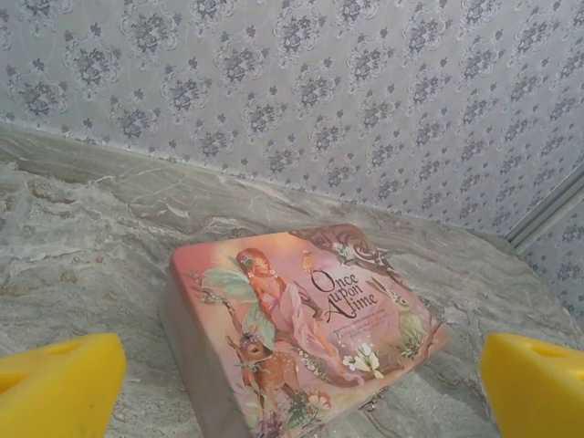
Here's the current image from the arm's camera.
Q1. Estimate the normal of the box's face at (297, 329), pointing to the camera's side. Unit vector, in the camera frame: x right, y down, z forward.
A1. (0.40, -0.71, -0.57)

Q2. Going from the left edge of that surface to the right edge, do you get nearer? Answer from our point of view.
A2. No.

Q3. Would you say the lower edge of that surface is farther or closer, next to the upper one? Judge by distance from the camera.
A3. Closer.

